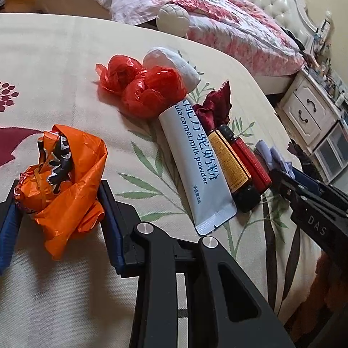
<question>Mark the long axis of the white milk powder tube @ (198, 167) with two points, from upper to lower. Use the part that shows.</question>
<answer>(171, 106) and (217, 229)</answer>
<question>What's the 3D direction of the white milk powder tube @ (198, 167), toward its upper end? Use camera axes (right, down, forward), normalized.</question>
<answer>(-0.38, -0.92, -0.02)</answer>
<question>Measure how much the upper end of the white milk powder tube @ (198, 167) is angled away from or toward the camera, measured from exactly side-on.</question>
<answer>2° toward</answer>
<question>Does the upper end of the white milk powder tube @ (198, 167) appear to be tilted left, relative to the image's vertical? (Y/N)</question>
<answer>Y</answer>
